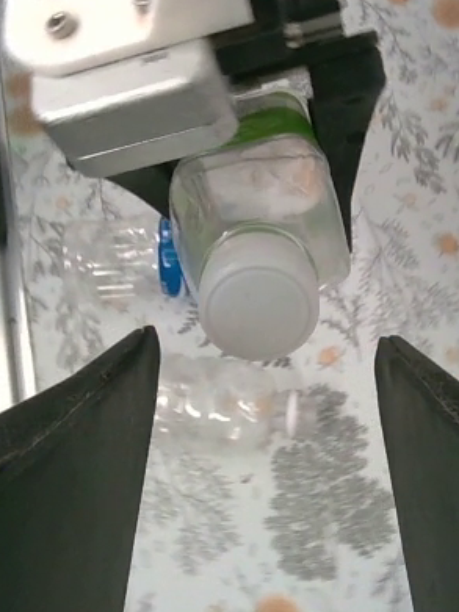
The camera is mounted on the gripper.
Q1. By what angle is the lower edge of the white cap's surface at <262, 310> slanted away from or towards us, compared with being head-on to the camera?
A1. away by 28°

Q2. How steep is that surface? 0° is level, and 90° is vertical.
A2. 47°

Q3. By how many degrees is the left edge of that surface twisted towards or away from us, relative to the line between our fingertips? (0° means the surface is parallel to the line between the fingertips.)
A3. towards by 2°

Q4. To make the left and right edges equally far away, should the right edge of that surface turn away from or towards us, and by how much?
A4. 0°

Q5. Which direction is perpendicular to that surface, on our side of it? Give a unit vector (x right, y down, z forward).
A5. x=-0.04, y=0.47, z=-0.88

